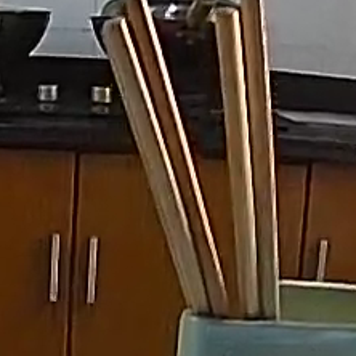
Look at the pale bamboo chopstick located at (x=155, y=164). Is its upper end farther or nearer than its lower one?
Nearer.
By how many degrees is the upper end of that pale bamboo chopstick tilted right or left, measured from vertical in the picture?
18 degrees left.
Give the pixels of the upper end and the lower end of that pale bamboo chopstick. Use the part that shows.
(x=108, y=21) and (x=200, y=310)
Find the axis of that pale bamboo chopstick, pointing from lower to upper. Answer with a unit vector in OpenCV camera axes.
(-0.26, -0.87, -0.43)
